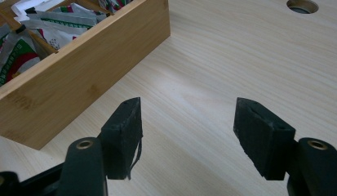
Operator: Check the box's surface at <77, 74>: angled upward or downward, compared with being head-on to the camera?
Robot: down
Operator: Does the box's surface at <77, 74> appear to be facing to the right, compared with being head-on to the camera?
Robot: yes
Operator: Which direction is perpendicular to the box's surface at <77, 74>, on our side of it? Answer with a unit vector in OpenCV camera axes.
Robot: [0.78, 0.49, -0.39]
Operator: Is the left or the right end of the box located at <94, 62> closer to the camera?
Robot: left
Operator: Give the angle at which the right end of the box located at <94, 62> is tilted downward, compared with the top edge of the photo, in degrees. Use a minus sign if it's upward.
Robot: -38
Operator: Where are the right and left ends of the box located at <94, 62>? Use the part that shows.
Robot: <170, 4> and <0, 135>
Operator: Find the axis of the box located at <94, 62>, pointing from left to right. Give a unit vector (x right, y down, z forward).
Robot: [0.62, -0.69, 0.38]
